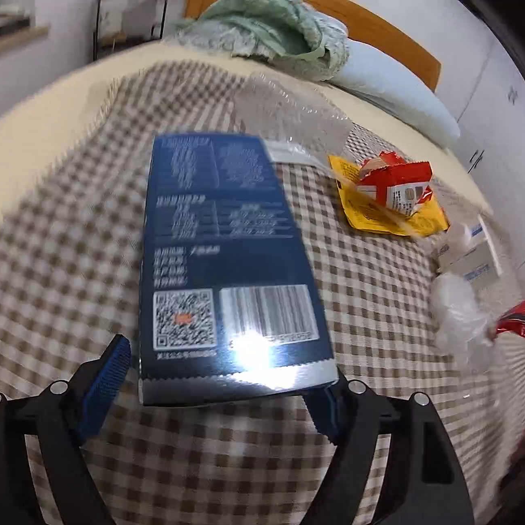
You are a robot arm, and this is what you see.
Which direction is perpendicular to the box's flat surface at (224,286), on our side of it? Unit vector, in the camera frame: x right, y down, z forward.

(0.22, -0.53, -0.82)

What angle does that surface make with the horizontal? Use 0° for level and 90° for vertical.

6°

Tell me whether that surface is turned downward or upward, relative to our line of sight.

Up

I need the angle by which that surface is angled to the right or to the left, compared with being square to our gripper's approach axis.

2° right

